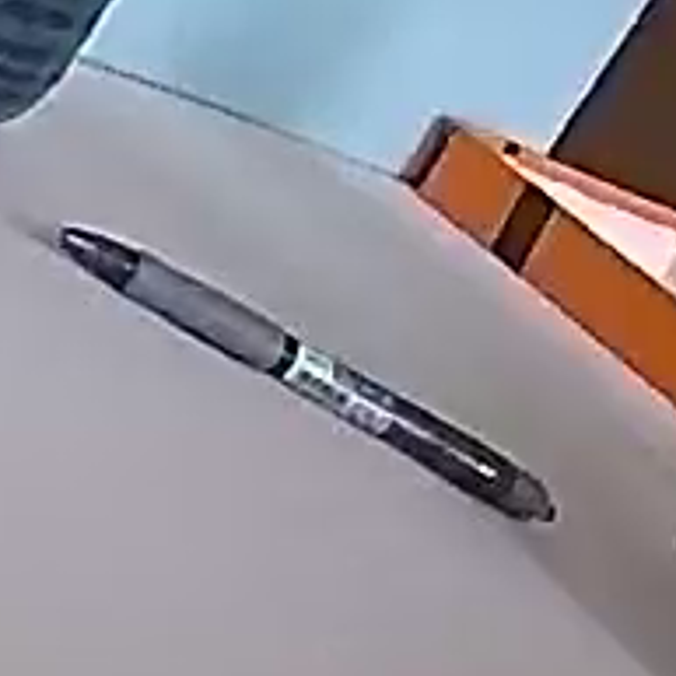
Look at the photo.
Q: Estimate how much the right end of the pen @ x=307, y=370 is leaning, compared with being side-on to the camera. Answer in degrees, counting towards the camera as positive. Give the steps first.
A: Ends: right x=553, y=517; left x=57, y=230
Axis, left to right (right, down, forward): [0.78, 0.44, 0.43]
Result: -26
